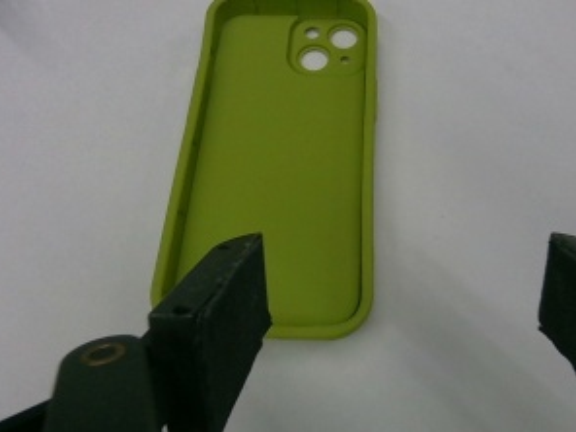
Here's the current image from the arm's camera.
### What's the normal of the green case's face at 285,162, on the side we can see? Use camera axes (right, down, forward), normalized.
(-0.16, -0.37, -0.91)

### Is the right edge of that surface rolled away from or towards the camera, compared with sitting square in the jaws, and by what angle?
0°.

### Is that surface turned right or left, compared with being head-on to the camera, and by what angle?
Left by 10°.

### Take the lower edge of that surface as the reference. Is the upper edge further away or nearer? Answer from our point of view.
Further away.

